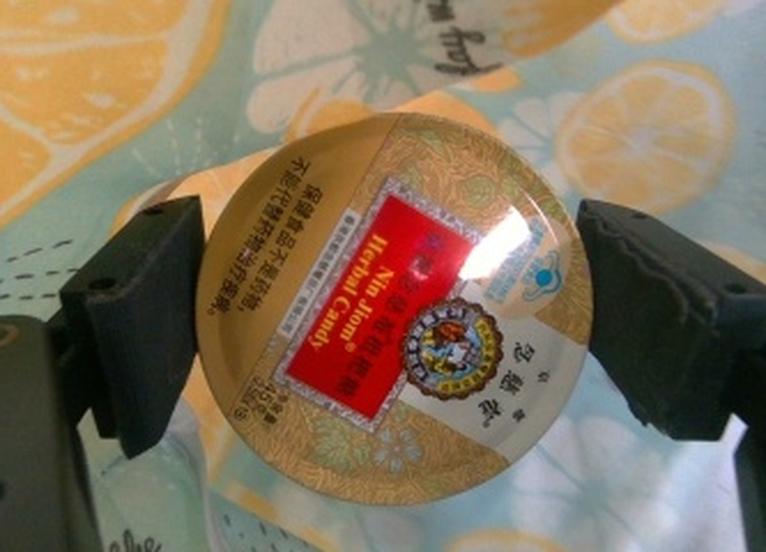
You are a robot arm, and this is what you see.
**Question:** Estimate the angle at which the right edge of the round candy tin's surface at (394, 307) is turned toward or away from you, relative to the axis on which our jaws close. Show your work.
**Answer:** Normal (right, down, forward): [0.02, 0.03, -1.00]
Line between the fingertips: [1.00, 0.00, 0.05]
Result: 2 deg toward me

